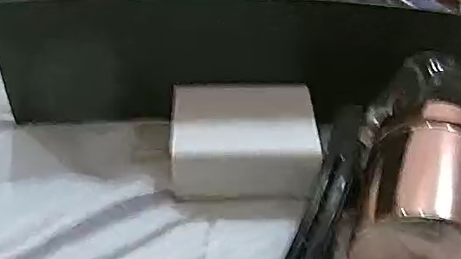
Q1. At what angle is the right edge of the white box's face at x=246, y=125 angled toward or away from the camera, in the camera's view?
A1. away by 4 deg

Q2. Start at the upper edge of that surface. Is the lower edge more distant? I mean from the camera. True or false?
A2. false

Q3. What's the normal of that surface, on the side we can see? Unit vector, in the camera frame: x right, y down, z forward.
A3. x=0.03, y=-0.73, z=-0.68

